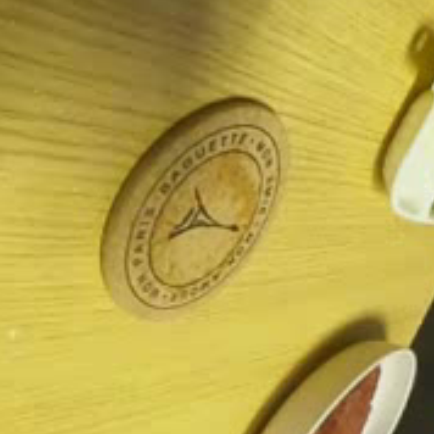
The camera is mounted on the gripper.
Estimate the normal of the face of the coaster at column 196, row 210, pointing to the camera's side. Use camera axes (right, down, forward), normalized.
x=0.72, y=0.36, z=-0.59

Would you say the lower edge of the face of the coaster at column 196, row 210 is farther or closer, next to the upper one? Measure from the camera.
Farther.

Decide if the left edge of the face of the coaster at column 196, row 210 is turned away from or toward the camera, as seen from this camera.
Toward.

